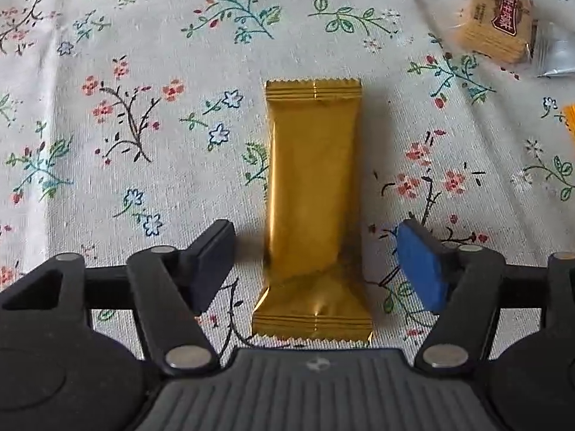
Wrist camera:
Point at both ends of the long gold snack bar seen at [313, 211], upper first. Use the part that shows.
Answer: [312, 79] and [315, 342]
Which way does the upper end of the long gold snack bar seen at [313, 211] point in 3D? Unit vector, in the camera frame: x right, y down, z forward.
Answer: x=0.01, y=-0.98, z=0.17
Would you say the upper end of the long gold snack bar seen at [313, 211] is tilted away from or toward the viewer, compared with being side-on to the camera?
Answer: away from the viewer
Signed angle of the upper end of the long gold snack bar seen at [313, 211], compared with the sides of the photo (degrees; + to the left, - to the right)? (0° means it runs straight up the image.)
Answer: 1
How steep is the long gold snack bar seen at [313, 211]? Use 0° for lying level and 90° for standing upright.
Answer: 7°
